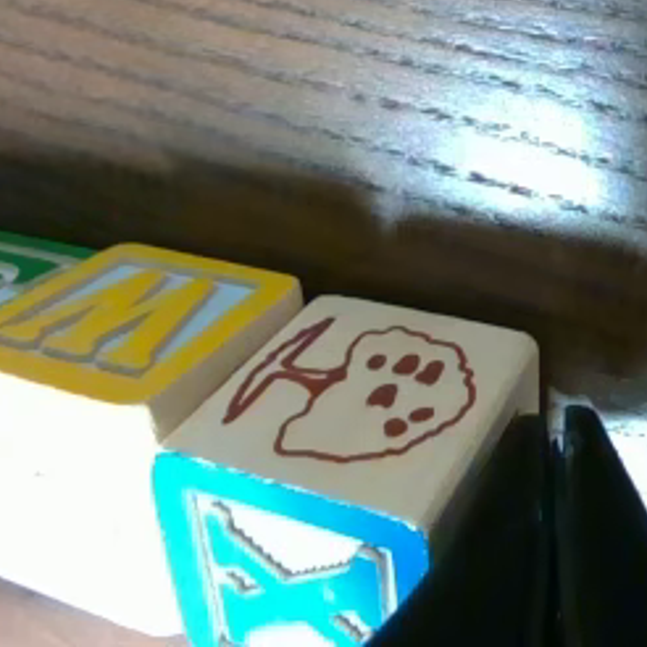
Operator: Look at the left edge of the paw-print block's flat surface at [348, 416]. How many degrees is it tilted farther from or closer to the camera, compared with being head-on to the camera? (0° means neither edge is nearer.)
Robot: farther by 10 degrees
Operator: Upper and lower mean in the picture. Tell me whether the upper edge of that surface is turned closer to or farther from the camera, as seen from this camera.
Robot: farther
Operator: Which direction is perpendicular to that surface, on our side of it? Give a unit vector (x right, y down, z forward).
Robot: x=-0.12, y=-0.78, z=-0.61
